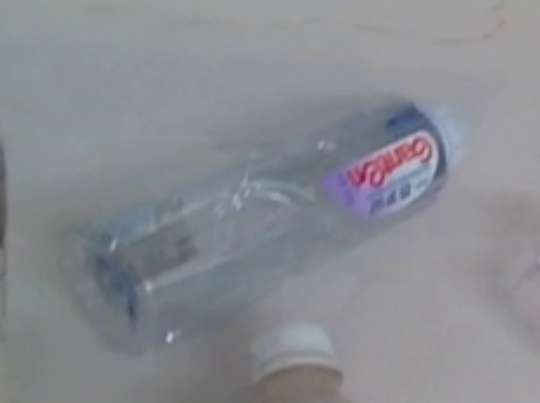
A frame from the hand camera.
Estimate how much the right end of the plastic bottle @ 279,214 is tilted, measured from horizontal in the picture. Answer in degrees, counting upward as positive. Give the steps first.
Ends: right 456,127; left 84,311
Result: 26
